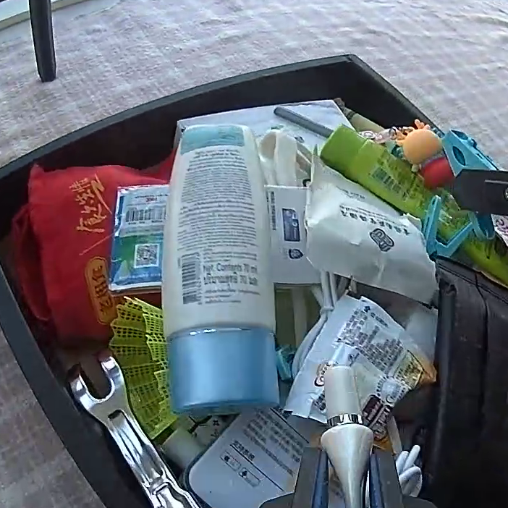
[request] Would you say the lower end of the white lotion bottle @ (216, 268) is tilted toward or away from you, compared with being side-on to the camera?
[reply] toward
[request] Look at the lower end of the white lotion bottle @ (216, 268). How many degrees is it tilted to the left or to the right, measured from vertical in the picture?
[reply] 1° right
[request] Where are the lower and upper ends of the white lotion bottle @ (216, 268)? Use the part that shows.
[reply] (225, 412) and (218, 124)
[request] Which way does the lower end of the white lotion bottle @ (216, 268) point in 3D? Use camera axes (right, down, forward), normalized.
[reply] (0.06, 0.88, -0.47)
